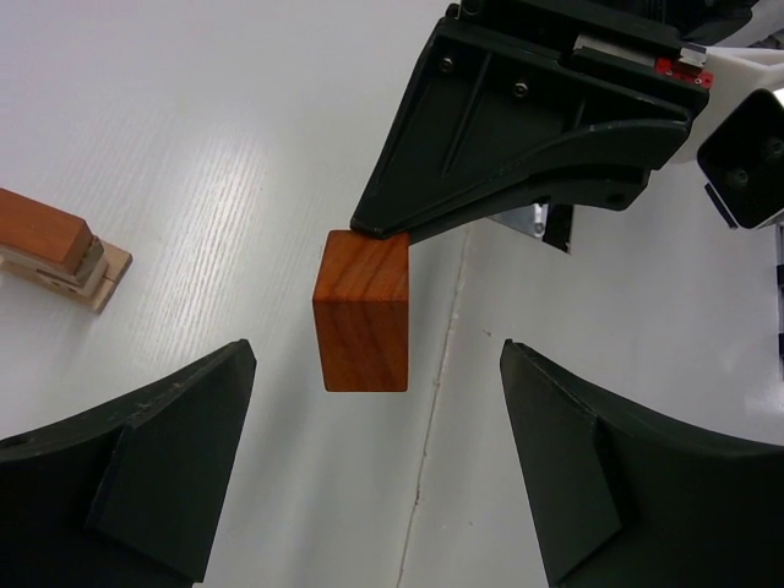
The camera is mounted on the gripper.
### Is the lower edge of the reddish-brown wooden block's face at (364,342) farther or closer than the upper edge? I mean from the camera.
Farther.

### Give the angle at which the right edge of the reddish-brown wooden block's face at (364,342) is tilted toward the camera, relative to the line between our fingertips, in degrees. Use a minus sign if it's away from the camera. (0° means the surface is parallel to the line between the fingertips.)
4

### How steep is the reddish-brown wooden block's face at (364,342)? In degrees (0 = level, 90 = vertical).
52 degrees.

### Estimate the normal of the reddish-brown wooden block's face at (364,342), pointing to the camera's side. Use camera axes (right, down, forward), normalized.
x=-0.07, y=0.54, z=-0.84

